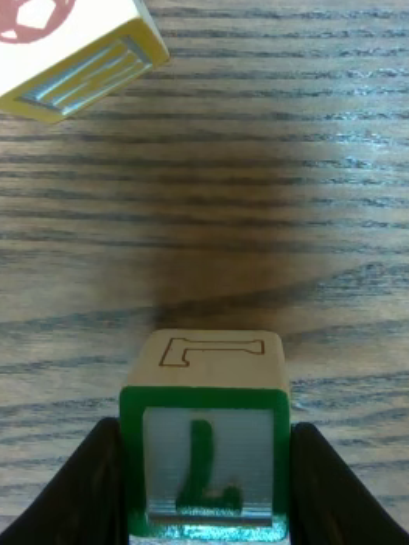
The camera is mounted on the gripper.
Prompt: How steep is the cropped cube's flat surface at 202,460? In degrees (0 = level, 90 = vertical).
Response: 8 degrees

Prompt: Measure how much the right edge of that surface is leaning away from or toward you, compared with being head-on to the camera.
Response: 6 degrees toward me

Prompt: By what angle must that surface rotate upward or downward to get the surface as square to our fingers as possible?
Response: turn it 24 degrees downward

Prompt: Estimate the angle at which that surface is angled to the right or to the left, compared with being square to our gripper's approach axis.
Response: 3 degrees to the left

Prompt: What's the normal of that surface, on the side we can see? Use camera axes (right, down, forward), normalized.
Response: (-0.09, 0.03, -1.00)

